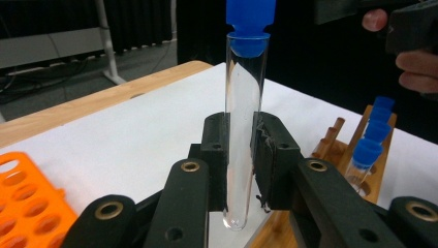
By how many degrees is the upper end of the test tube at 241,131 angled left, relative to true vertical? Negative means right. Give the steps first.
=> Ends: upper 246,33; lower 235,230
Axis, lower to upper (right, down, forward): x=0.00, y=-0.87, z=-0.49
Up: x=0.09, y=-0.80, z=-0.59
Result: 7
